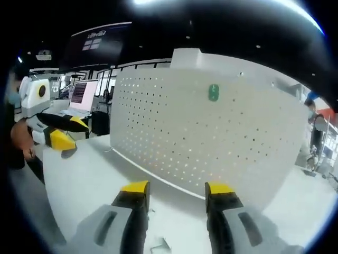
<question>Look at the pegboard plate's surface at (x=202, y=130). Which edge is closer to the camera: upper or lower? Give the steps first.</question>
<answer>Normal (right, down, forward): (-0.49, 0.12, -0.86)
Result: upper</answer>
